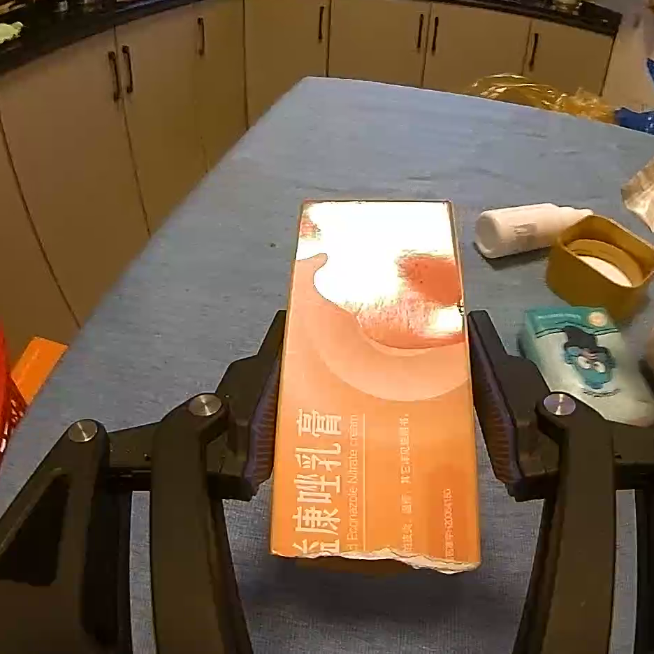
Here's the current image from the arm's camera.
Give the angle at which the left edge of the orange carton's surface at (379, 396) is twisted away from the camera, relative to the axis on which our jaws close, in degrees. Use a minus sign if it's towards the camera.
-3
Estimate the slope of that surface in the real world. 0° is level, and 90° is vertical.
15 degrees
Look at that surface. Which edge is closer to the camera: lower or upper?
the lower edge
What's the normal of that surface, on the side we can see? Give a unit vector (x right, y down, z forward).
[-0.04, -0.45, -0.89]
